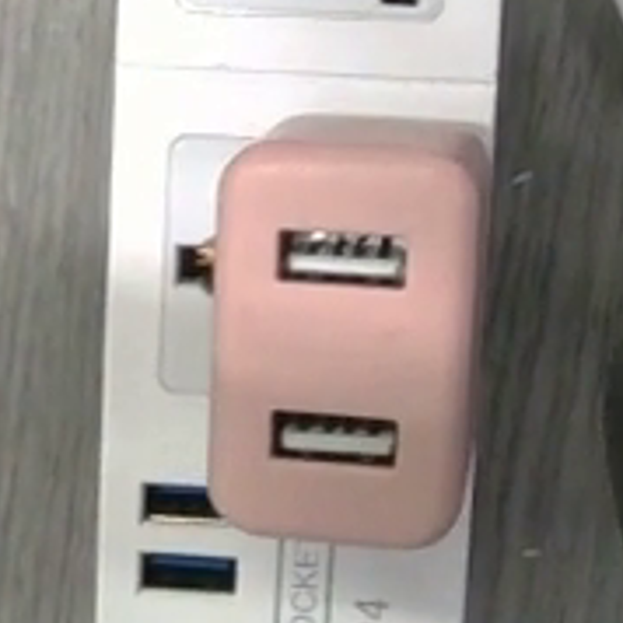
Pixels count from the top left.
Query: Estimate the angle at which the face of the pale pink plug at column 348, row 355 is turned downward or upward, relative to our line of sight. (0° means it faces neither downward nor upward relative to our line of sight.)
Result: down by 11 degrees
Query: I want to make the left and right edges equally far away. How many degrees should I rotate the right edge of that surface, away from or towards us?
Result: turn it away from us by 4 degrees
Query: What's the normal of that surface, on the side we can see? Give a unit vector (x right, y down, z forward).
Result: x=-0.10, y=0.17, z=-0.98
